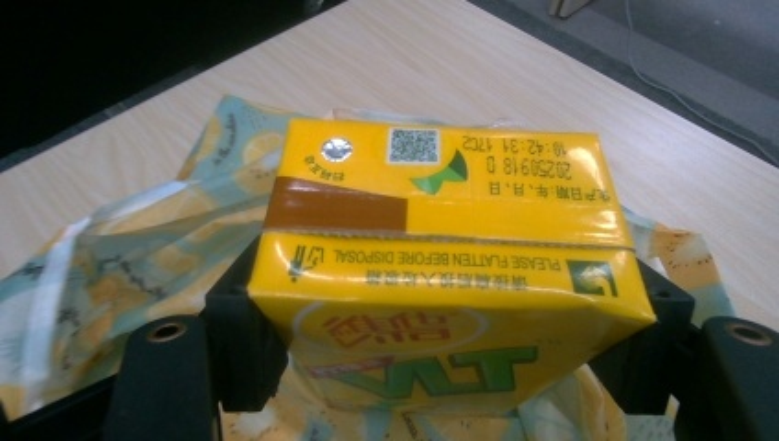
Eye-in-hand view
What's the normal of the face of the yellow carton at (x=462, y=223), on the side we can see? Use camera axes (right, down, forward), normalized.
(0.01, -0.51, -0.86)

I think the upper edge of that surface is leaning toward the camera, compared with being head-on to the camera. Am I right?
No.

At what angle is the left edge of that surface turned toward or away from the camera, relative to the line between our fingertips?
0 degrees.

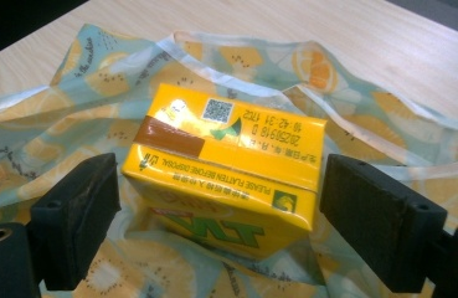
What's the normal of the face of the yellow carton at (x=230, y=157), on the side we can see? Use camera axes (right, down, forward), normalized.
(0.04, -0.39, -0.92)

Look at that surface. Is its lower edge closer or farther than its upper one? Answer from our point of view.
Closer.

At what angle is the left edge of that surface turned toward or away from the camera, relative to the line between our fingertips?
5 degrees away from the camera.

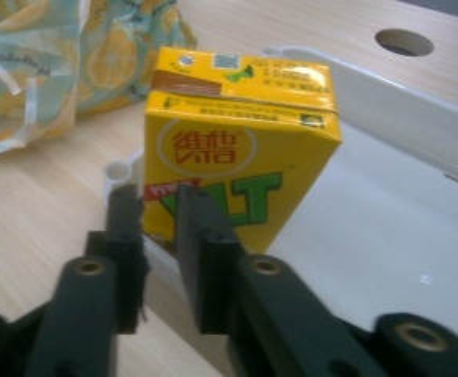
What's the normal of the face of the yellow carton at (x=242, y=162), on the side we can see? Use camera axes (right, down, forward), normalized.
(0.00, 0.77, -0.64)

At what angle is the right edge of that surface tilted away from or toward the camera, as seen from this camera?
3 degrees away from the camera.

